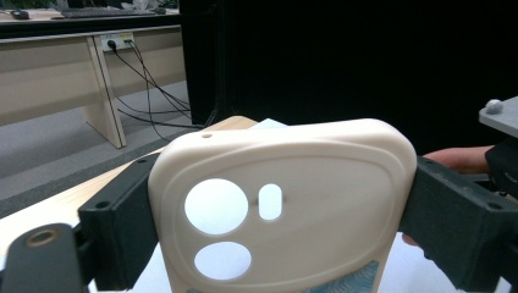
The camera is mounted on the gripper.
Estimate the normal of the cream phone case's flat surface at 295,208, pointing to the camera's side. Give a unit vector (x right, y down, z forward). [0.08, 0.34, -0.94]
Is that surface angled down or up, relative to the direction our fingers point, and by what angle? 3° down
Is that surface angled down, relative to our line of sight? yep
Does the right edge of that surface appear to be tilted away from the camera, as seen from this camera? yep
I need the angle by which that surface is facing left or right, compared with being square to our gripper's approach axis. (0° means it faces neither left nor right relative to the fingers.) 4° right
